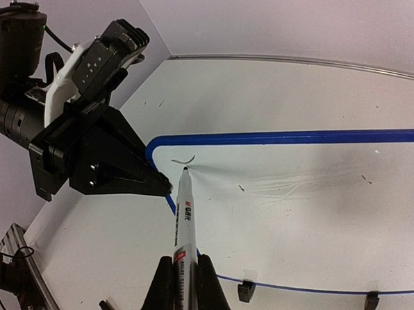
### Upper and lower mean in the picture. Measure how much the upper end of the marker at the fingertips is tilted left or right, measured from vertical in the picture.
0 deg.

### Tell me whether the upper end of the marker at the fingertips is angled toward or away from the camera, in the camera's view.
Away.

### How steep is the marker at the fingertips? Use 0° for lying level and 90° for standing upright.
23 deg.

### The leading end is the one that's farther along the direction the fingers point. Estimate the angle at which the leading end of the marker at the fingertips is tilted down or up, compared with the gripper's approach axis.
Down by 5 deg.

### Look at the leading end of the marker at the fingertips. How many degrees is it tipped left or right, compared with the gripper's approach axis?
0 deg.

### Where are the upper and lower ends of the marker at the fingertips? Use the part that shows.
[185, 167] and [185, 309]

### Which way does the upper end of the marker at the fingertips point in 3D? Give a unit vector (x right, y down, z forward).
x=-0.09, y=-0.41, z=0.91

